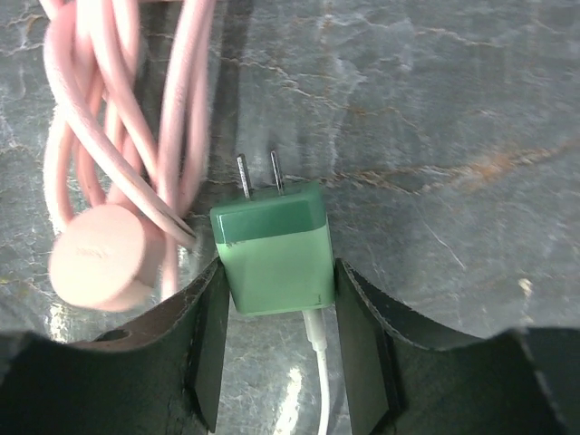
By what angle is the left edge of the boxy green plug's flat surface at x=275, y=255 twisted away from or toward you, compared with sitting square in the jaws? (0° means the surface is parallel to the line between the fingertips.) 5 deg away
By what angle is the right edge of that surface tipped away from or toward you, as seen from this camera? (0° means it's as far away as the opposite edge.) 7 deg toward
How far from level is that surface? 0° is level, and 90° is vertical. 2 deg
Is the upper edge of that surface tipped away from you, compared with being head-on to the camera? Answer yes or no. no
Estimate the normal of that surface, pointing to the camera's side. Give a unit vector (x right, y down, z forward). [-0.08, 0.31, -0.95]
